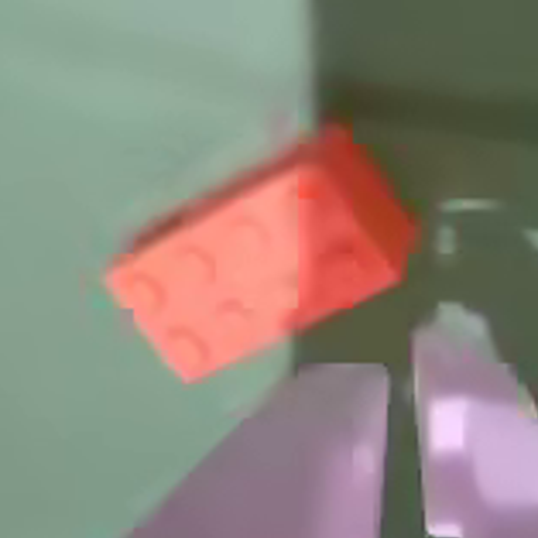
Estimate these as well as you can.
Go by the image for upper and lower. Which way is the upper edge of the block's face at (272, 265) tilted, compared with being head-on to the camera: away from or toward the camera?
toward
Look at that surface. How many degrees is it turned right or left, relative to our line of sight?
21 degrees left
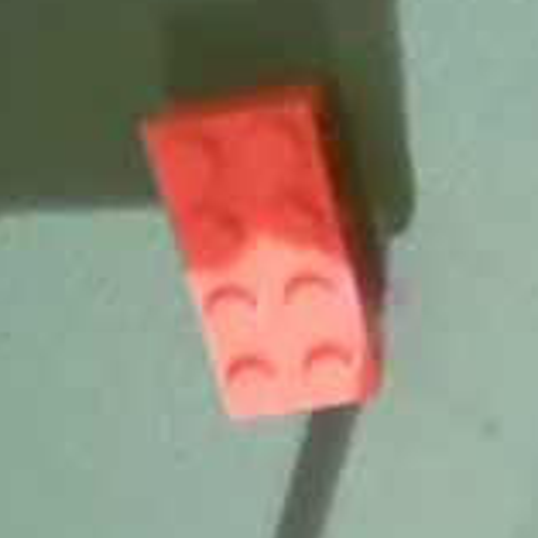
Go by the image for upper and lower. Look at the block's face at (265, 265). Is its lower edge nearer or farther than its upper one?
farther
